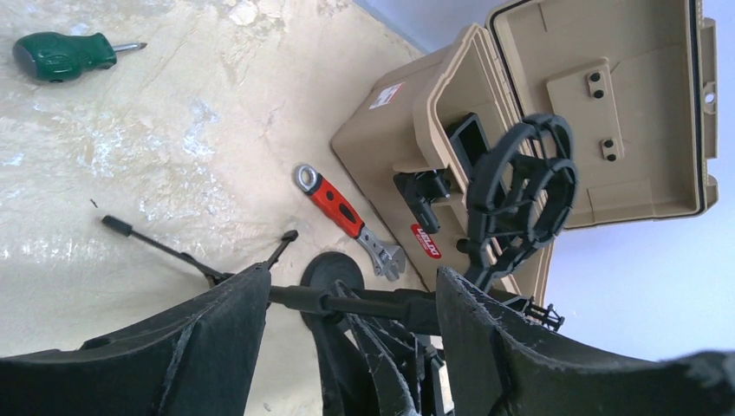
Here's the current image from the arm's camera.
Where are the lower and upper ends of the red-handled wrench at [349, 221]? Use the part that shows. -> [401, 274] and [297, 168]
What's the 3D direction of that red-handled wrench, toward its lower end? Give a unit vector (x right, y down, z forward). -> [0.54, 0.60, 0.60]
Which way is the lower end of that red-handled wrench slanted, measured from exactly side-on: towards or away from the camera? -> Away.
